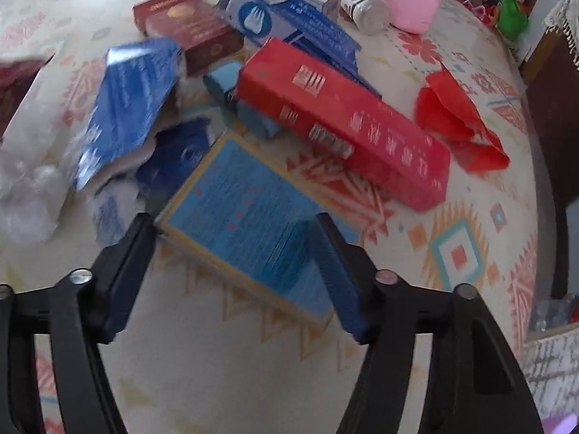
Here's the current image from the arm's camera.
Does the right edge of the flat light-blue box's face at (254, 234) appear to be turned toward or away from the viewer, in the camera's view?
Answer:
away from the viewer
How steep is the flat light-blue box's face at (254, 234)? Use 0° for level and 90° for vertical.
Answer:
20 degrees
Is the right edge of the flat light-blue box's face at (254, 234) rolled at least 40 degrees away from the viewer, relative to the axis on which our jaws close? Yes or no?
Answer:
no
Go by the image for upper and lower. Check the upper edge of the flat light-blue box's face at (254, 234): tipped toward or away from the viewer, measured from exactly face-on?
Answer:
away from the viewer
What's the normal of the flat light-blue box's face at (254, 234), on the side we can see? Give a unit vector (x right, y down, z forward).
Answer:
x=0.50, y=-0.23, z=-0.84
